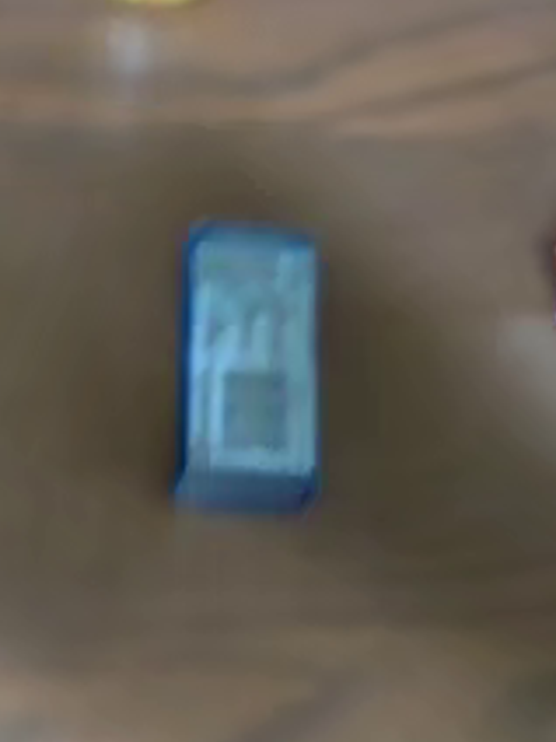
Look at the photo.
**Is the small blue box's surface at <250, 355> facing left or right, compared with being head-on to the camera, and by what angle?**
14° right.

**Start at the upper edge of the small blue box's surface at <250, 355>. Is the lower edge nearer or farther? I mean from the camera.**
Nearer.

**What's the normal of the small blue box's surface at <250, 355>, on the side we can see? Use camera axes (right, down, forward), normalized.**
x=0.24, y=-0.42, z=-0.87

